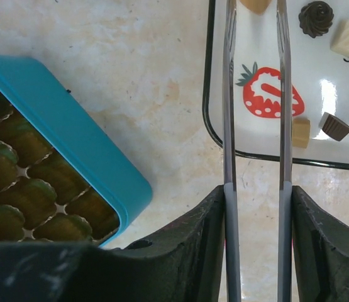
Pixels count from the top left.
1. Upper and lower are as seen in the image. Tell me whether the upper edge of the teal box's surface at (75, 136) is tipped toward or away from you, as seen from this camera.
away from me
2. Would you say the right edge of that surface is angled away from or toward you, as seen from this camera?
away from me
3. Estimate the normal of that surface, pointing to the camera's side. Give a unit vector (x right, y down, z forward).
(0.71, -0.57, -0.41)
